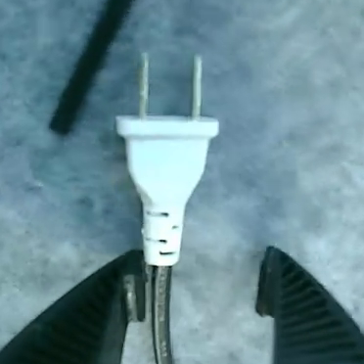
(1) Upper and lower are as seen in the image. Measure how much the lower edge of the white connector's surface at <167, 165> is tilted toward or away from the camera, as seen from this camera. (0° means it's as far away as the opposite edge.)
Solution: away from the camera by 19°
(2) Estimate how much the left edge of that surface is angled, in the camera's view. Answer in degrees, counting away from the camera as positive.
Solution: -3
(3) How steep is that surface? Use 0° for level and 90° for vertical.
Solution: 2°
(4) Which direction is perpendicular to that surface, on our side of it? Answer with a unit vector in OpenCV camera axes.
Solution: (0.08, 0.36, -0.93)
